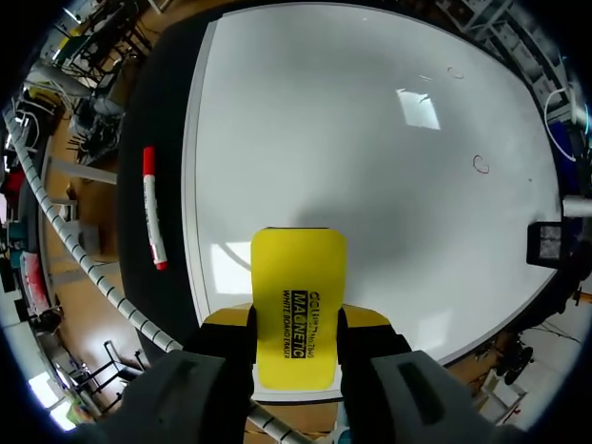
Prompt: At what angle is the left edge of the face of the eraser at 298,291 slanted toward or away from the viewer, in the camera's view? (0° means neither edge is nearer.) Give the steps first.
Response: Normal (right, down, forward): [-0.01, -0.06, -1.00]
Result: 0 deg.

